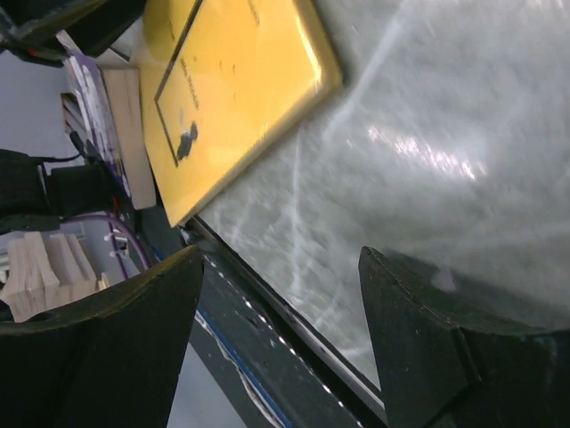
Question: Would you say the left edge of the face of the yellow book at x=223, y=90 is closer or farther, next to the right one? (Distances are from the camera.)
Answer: Farther

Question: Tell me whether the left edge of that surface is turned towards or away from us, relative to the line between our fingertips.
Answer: Away

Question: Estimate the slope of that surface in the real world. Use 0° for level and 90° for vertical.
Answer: 1°

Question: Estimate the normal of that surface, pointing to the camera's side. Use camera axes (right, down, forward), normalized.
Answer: [-0.78, 0.20, -0.60]

